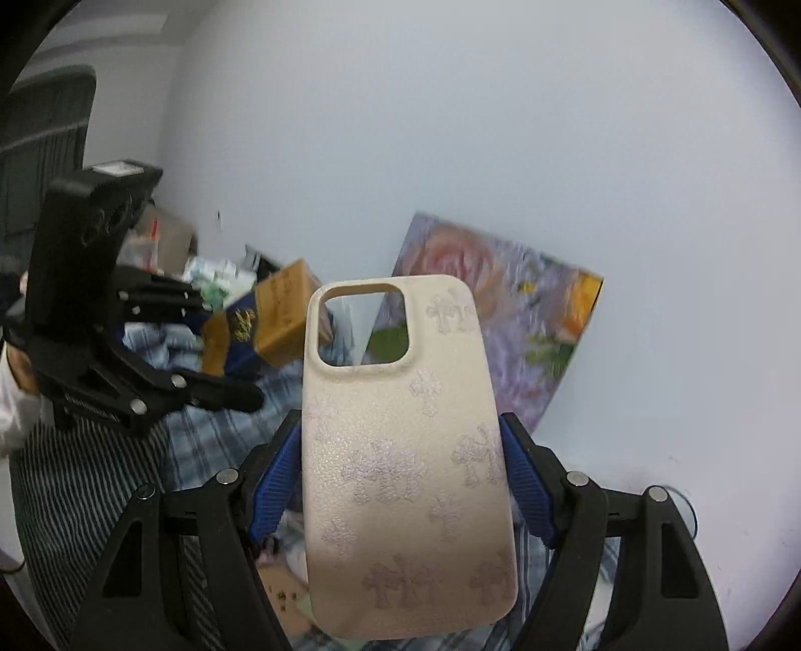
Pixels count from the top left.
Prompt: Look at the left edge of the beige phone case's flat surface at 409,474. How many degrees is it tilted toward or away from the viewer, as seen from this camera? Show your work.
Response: Normal (right, down, forward): x=0.00, y=-0.51, z=-0.86
Result: Toward by 2°

